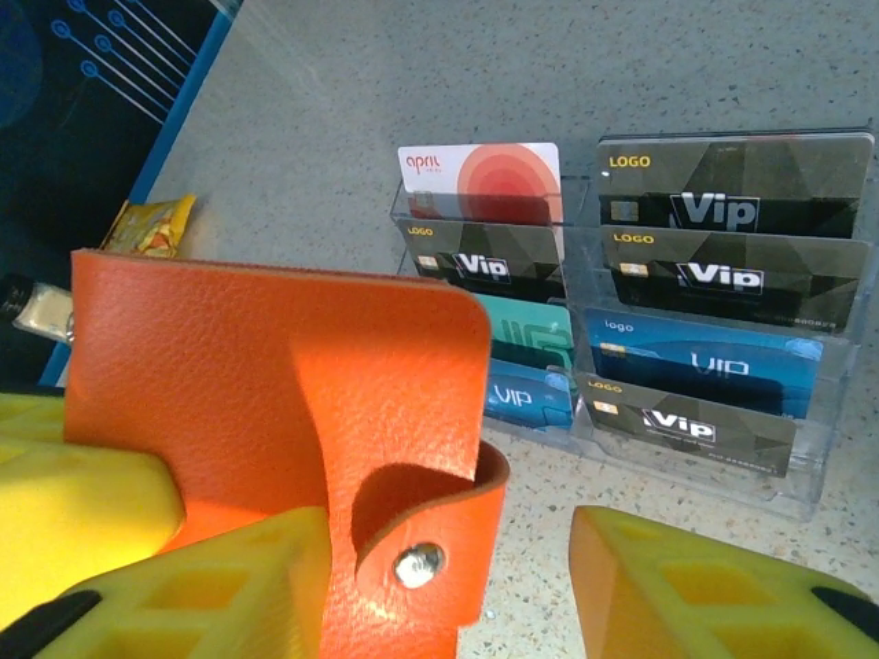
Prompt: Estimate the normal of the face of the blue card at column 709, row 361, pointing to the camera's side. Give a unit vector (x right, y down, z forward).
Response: [-0.49, 0.71, -0.51]

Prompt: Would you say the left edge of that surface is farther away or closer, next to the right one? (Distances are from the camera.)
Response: farther away

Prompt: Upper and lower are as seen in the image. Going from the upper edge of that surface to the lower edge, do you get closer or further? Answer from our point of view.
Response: further

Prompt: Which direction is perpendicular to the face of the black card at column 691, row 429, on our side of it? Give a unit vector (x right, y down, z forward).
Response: [-0.45, 0.79, -0.42]

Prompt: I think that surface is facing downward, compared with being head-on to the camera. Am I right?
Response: yes

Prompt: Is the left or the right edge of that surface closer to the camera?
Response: the right edge

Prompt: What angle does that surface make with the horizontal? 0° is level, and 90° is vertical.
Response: 74°

